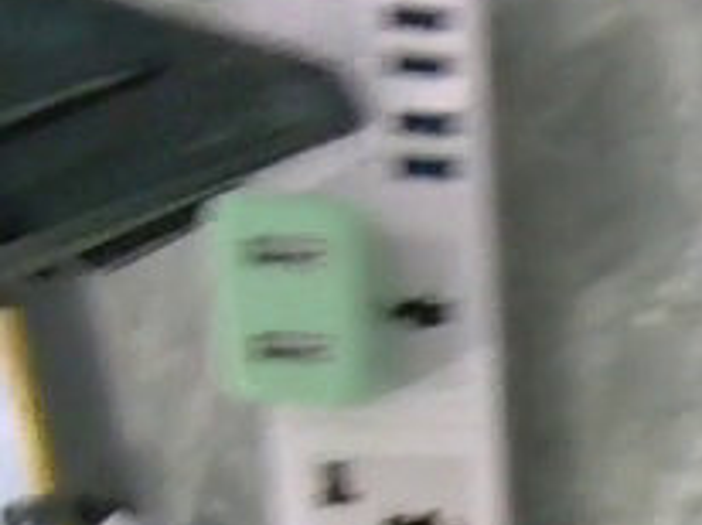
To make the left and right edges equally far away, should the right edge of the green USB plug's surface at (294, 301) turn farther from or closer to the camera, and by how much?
turn it farther from the camera by 6°

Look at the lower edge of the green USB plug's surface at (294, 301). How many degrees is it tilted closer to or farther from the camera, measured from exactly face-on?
closer by 4°

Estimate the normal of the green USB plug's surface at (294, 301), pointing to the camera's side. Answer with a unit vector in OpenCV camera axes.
x=-0.07, y=-0.09, z=-0.99

